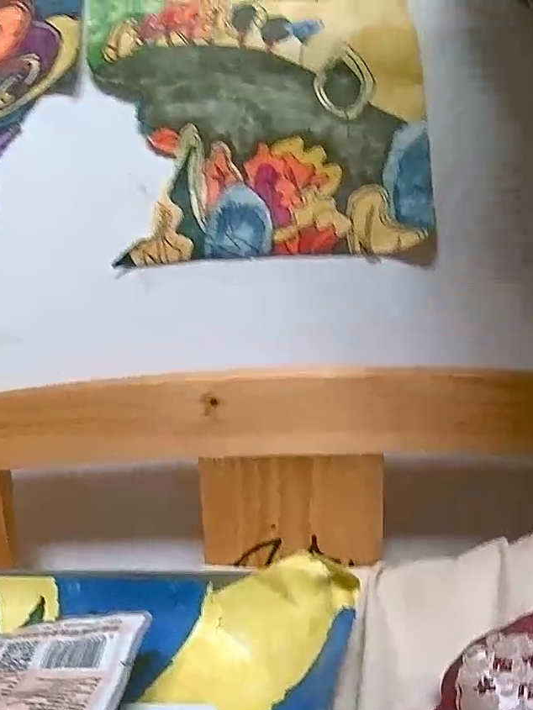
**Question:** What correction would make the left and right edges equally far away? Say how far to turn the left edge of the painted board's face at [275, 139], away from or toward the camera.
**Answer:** turn it 3° toward the camera

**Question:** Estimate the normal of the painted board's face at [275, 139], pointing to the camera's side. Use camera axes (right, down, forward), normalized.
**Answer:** [-0.06, 0.01, -1.00]

